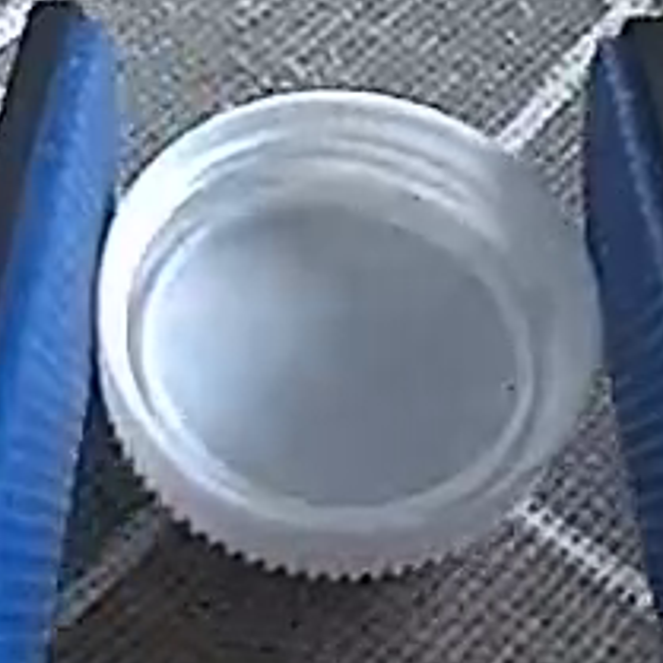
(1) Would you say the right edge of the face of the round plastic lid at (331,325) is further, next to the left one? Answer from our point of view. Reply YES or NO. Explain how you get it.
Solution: Normal (right, down, forward): x=0.22, y=-0.35, z=-0.91
Result: YES
